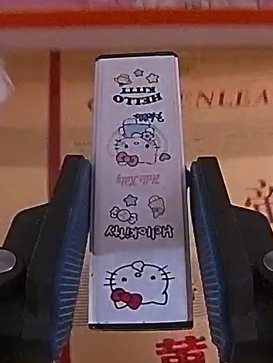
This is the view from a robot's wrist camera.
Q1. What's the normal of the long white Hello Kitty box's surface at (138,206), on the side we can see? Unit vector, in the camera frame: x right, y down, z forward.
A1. (0.03, -0.31, -0.95)

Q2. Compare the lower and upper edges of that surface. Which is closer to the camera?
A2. lower

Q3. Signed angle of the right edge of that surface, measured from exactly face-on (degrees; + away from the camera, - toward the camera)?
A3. 2

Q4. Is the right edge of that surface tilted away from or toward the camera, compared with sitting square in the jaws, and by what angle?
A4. away by 2 degrees

